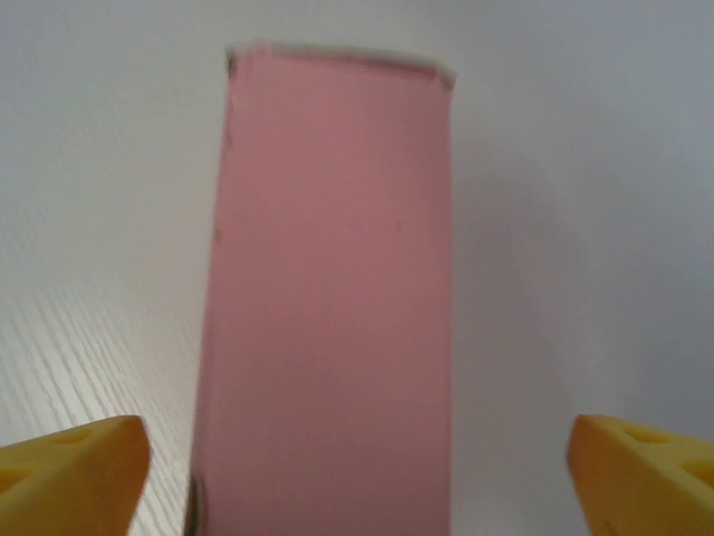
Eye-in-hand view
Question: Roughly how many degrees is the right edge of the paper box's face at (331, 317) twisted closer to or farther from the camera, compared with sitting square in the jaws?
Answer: 5° farther

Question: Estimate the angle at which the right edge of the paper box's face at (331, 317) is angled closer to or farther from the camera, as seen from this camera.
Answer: 1° farther

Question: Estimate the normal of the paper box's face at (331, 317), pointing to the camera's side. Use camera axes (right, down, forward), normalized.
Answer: x=0.07, y=-0.19, z=-0.98

